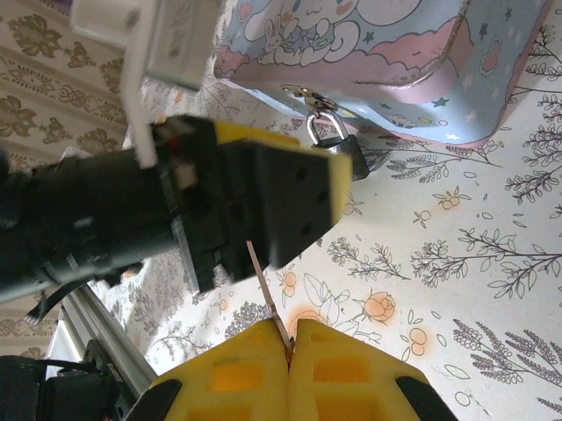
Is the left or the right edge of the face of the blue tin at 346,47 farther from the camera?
the left edge

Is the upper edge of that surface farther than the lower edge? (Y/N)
Y

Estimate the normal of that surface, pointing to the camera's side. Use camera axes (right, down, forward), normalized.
x=-0.71, y=-0.21, z=-0.67

